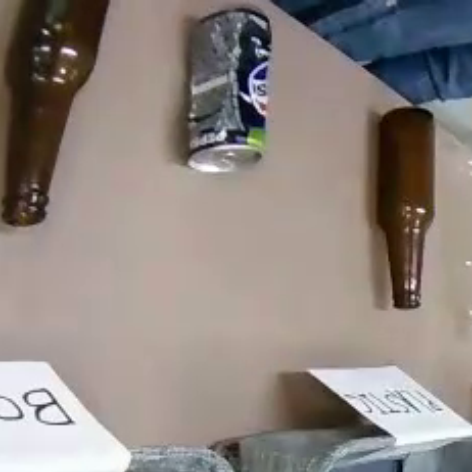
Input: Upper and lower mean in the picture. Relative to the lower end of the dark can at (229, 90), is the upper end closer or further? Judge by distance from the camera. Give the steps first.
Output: Ends: upper (233, 10); lower (228, 172)
Axis, lower to upper (right, down, forward): x=-0.07, y=-0.96, z=0.28
Result: further
